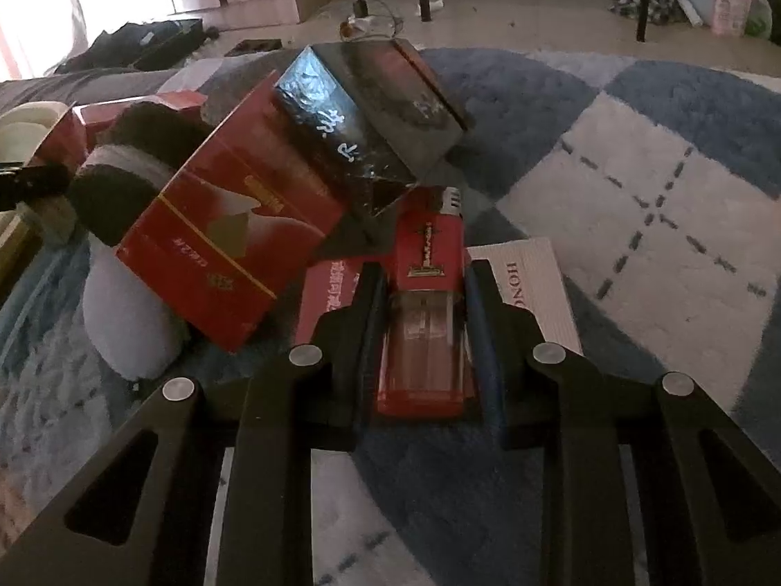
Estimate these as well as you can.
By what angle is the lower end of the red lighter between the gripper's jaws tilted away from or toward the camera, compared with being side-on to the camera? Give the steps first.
Ends: lower x=419, y=418; upper x=432, y=186
Axis, upper to lower (right, down, forward): x=-0.09, y=0.91, z=-0.39
Result: 24 degrees toward the camera
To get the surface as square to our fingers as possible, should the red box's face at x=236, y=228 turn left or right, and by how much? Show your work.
Normal (right, down, forward): x=0.36, y=0.21, z=-0.91
Fingers: x=0.06, y=-0.55, z=0.83
Result: turn it 27 degrees left
